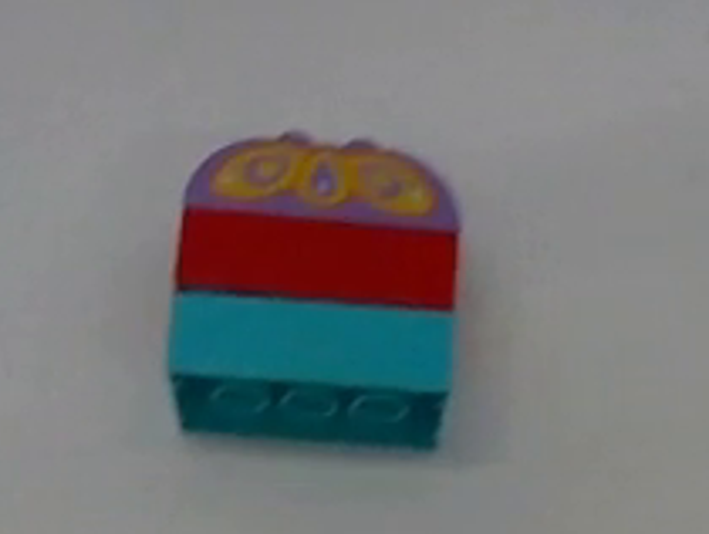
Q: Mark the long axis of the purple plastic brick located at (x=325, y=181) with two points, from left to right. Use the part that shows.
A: (x=187, y=169) and (x=461, y=194)
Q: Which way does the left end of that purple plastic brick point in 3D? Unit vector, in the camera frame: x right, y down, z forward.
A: (-1.00, -0.08, -0.01)
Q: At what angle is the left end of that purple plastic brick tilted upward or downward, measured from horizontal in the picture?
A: Up by 5 deg.
